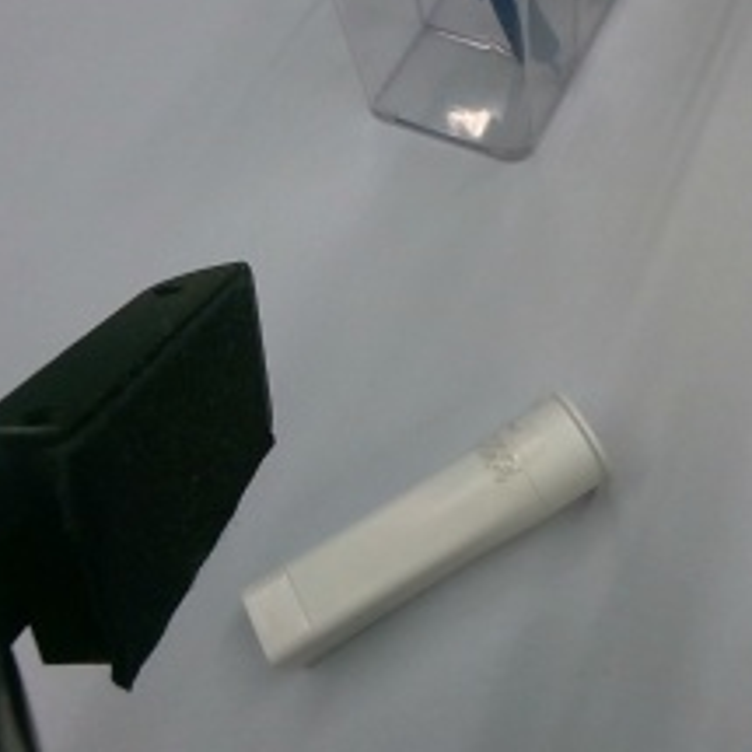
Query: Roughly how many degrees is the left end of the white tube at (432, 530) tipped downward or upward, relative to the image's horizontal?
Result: Downward by 32 degrees
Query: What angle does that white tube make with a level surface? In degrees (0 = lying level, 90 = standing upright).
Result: 3 degrees
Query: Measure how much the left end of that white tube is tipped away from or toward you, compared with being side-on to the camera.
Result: Away from me by 6 degrees
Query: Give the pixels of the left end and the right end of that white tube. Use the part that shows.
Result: (257, 640) and (589, 431)
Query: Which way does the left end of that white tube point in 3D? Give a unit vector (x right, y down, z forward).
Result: x=-0.86, y=0.51, z=0.06
